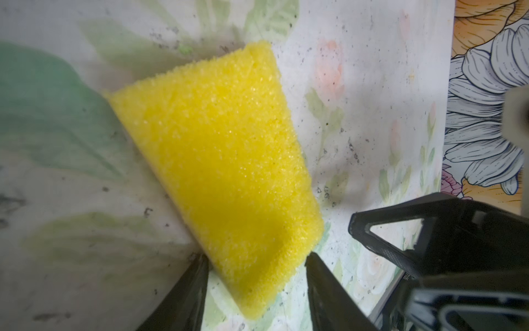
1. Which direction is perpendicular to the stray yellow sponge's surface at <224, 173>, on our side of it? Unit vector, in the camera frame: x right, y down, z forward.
x=0.47, y=0.15, z=-0.87
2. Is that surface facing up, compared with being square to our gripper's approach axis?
Yep.
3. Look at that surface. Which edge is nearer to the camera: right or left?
The left edge.
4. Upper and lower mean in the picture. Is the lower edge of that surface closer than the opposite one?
Nope.
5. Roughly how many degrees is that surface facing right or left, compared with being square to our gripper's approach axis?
Right by 27 deg.
